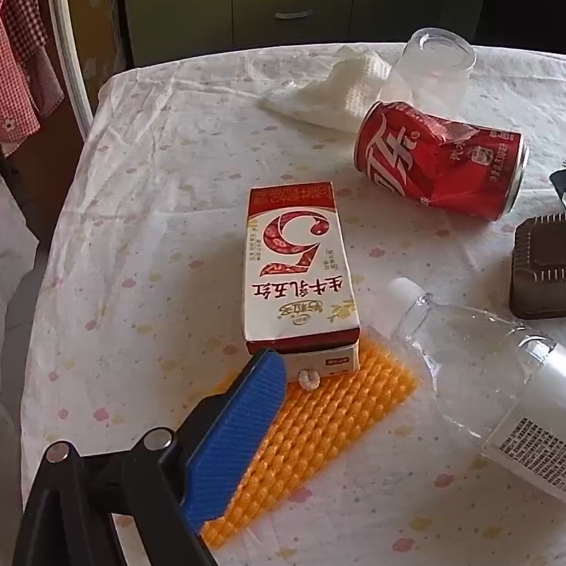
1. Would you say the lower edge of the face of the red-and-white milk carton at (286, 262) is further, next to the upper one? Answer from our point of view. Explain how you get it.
Normal (right, down, forward): [-0.09, -0.67, -0.74]
Result: No
